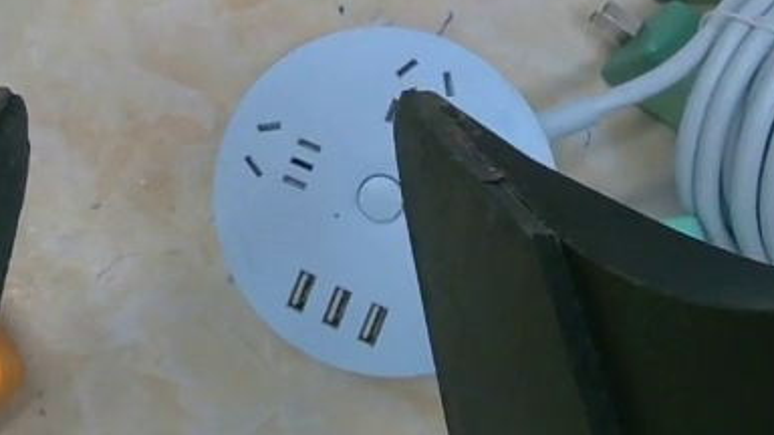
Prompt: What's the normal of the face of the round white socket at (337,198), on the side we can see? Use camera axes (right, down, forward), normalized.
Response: x=-0.05, y=0.12, z=-0.99

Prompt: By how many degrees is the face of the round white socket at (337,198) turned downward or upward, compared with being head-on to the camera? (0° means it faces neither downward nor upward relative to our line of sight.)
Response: 6° down.

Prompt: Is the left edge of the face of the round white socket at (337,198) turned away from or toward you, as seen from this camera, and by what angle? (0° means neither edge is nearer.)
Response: 6° away.

